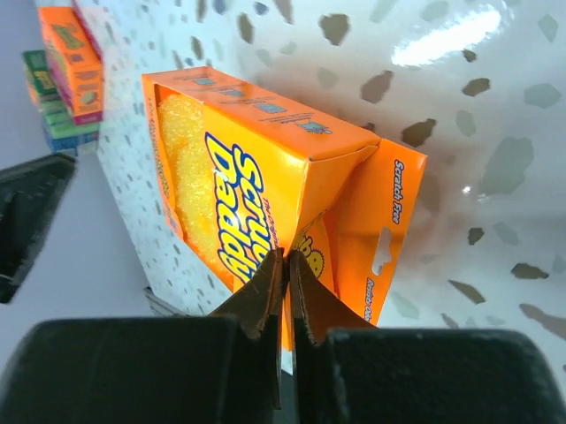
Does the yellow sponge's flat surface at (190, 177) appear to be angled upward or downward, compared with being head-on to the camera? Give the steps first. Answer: Normal (right, down, forward): (-0.74, 0.32, -0.59)
Result: down
